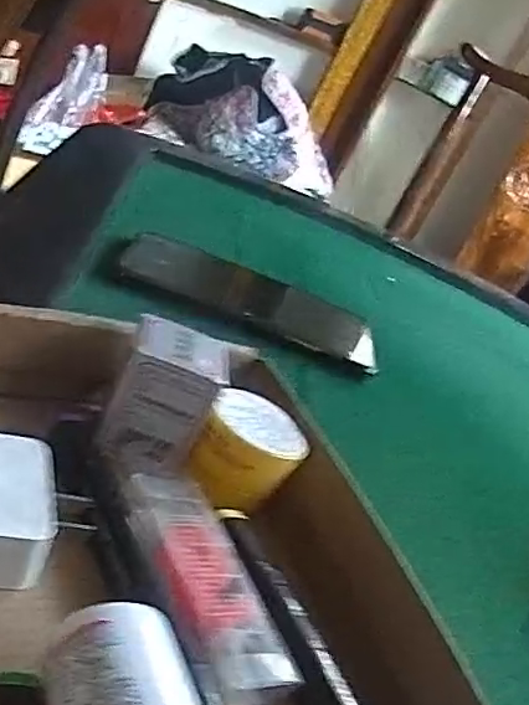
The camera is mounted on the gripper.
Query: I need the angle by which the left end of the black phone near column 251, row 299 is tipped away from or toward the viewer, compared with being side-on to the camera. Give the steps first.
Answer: Ends: left column 117, row 248; right column 381, row 356
Axis, right to left (right, down, forward): [-0.91, -0.39, -0.12]
Result: 5° toward
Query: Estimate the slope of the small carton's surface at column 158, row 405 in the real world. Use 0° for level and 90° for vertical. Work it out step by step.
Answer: Normal (right, down, forward): [0.10, 0.38, -0.92]
Up: [0.40, -0.80, -0.44]
Result: 82°
